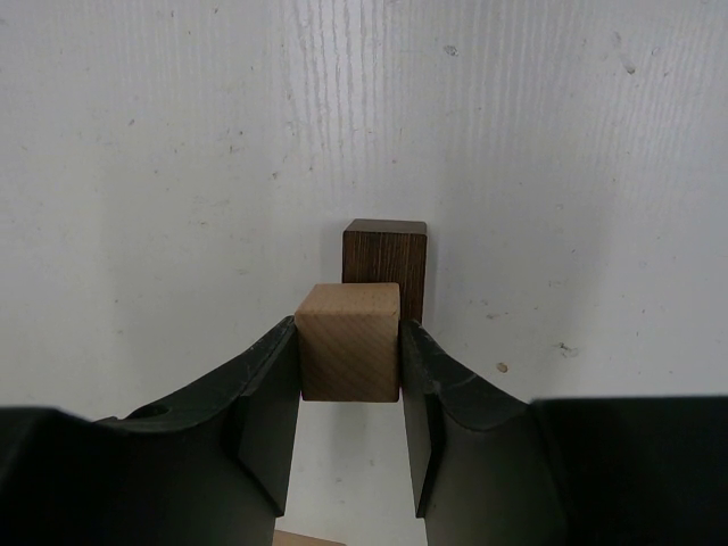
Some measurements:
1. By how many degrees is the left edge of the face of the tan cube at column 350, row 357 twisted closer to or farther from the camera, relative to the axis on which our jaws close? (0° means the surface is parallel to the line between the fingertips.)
8 degrees farther
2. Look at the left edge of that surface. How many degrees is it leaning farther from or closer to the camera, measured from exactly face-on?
11 degrees farther
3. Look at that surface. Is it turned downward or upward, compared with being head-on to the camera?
down
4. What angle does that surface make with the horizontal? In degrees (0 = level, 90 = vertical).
3 degrees
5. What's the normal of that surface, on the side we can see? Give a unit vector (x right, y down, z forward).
[-0.15, 0.23, -0.96]
